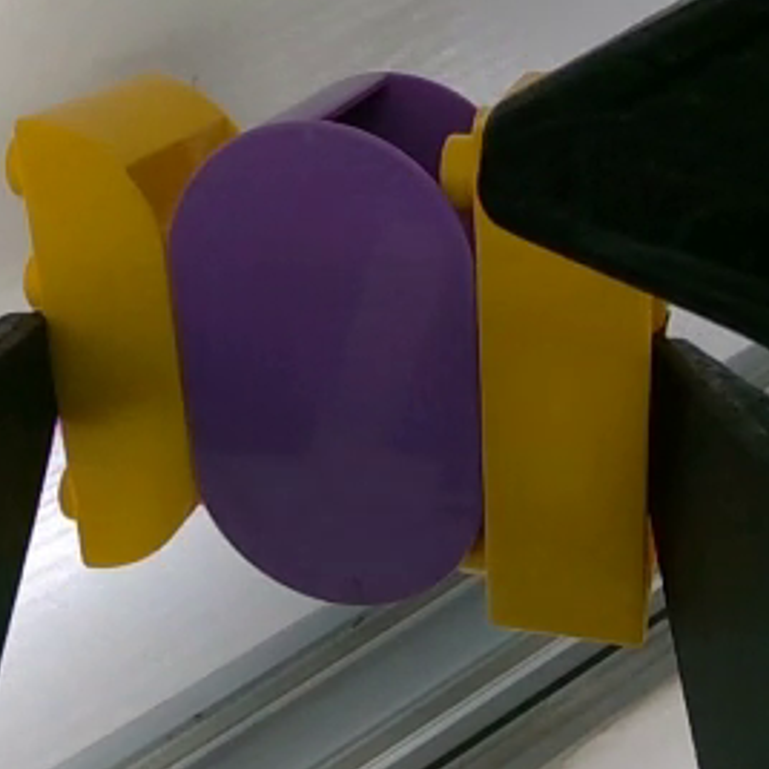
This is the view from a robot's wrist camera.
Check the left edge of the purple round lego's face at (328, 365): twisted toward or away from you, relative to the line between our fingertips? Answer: away from me
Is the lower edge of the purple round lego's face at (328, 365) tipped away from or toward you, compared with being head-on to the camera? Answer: away from me
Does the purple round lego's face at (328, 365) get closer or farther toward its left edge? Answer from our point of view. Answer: farther
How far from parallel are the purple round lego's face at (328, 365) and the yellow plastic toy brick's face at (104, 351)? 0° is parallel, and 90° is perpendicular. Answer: 1 degree
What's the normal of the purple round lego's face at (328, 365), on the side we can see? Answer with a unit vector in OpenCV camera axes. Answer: [-0.27, 0.43, -0.86]
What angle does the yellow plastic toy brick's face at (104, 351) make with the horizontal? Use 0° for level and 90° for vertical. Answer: 35 degrees
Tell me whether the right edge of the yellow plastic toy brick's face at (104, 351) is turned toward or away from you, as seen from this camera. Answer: toward me
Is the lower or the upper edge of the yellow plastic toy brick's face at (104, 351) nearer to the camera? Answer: the upper edge
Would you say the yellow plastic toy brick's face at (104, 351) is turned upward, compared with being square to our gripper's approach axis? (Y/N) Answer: Y
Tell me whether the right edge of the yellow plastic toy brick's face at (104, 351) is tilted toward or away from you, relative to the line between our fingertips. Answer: toward me
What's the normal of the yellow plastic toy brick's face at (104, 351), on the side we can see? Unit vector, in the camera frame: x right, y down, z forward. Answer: [-0.27, 0.42, -0.87]
